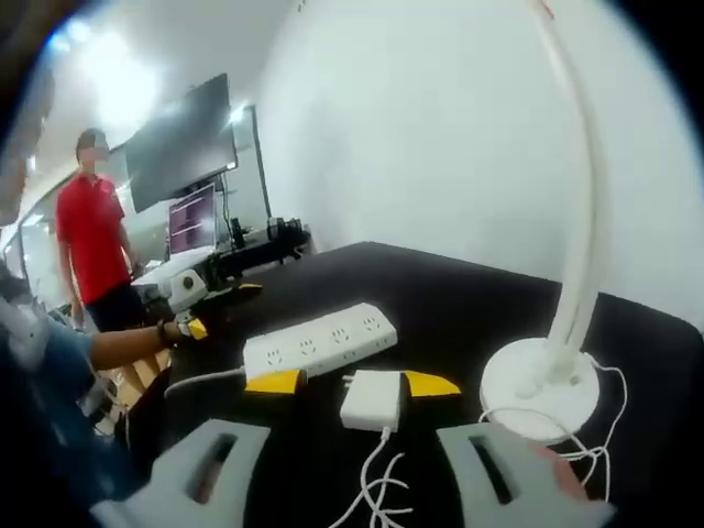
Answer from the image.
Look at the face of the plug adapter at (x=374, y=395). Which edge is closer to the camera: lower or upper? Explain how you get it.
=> Normal (right, down, forward): [-0.15, -0.94, -0.31]
Result: Lower.
